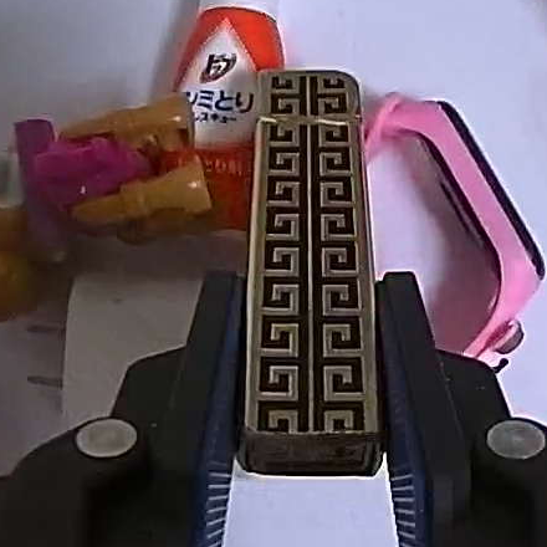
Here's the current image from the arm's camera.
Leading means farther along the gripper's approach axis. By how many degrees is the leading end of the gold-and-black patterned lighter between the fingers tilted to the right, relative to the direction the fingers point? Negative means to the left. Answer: 0
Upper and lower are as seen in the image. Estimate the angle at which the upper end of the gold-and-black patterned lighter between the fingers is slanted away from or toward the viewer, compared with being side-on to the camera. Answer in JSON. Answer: {"direction": "away", "degrees": 37}
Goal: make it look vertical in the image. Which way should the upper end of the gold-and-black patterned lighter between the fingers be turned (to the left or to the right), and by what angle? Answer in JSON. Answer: {"turn": "right", "degrees": 1}
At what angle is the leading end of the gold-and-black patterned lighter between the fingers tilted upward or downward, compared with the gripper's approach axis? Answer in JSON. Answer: {"direction": "up", "degrees": 28}
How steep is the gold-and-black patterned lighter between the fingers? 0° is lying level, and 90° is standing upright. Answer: 29 degrees
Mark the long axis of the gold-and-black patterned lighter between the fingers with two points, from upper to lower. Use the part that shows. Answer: column 306, row 71 and column 313, row 475
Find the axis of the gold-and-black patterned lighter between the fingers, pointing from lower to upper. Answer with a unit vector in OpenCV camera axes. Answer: (0.02, -0.83, 0.56)
